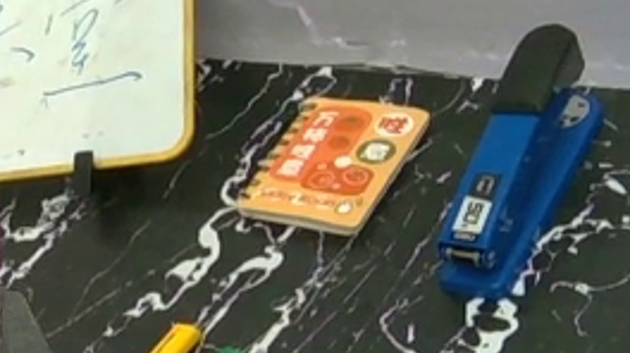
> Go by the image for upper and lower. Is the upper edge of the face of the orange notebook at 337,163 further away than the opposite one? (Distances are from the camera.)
Yes.
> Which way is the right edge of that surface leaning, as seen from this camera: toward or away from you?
Toward.
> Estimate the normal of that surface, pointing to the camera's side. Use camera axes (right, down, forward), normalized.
x=-0.22, y=-0.74, z=-0.64
